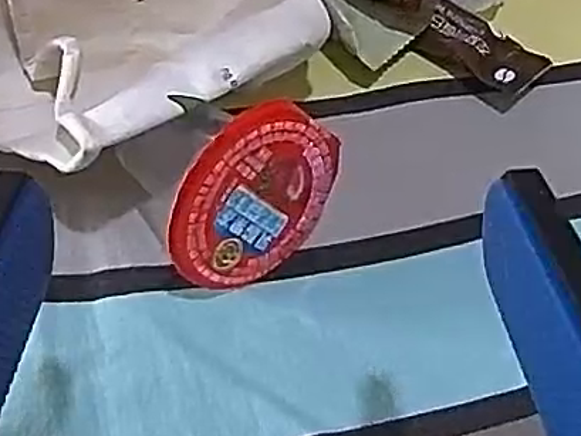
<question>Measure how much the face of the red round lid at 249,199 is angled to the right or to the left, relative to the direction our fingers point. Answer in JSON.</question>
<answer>{"direction": "right", "degrees": 39}</answer>
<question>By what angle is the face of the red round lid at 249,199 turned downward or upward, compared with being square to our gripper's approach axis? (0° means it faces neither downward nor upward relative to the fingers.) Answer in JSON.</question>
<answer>{"direction": "down", "degrees": 4}</answer>
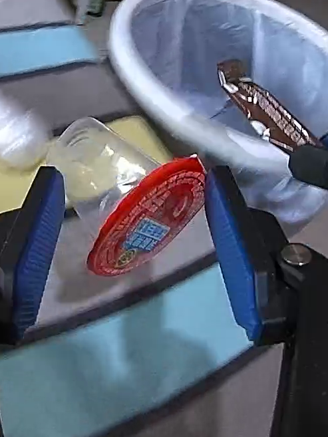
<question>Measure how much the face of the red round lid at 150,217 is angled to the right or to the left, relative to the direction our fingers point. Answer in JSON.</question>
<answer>{"direction": "right", "degrees": 39}</answer>
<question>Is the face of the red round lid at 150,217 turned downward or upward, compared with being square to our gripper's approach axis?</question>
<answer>down</answer>
